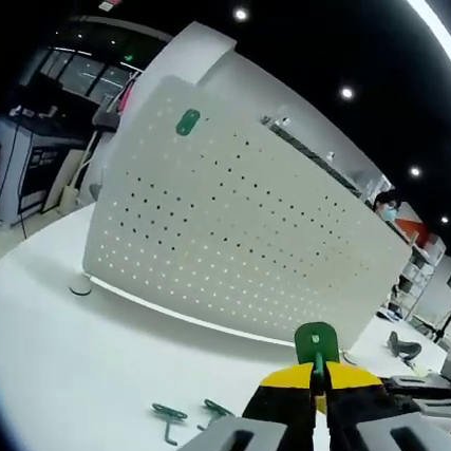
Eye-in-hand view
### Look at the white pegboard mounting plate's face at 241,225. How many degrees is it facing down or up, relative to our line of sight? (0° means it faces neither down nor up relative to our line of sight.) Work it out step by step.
Normal (right, down, forward): [0.11, 0.23, -0.97]
Result: 14° down

